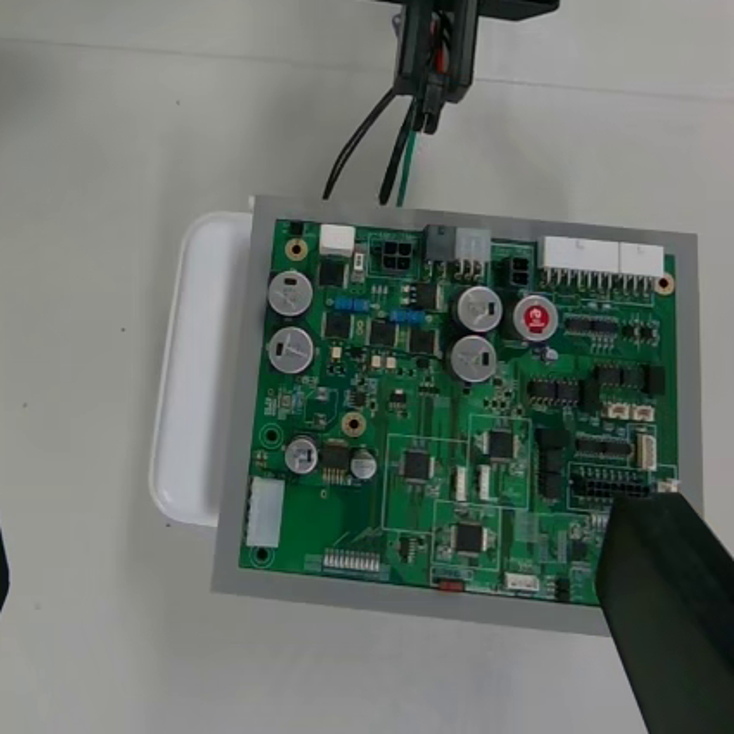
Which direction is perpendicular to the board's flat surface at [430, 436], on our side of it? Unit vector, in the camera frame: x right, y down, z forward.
[0.05, 0.07, -1.00]

